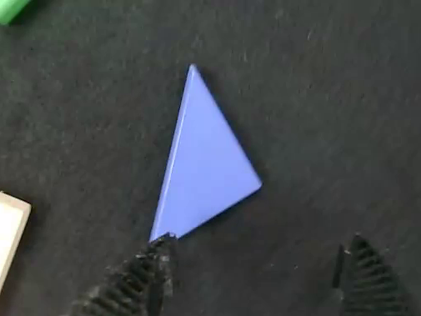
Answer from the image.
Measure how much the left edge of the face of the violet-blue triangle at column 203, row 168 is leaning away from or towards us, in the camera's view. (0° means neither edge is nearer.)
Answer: 9° towards us
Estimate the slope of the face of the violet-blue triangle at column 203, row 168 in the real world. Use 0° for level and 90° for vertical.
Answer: 3°
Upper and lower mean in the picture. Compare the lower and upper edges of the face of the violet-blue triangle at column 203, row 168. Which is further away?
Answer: the lower edge
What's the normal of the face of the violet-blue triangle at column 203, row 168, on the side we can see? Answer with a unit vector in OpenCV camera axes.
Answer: [0.17, 0.13, -0.98]
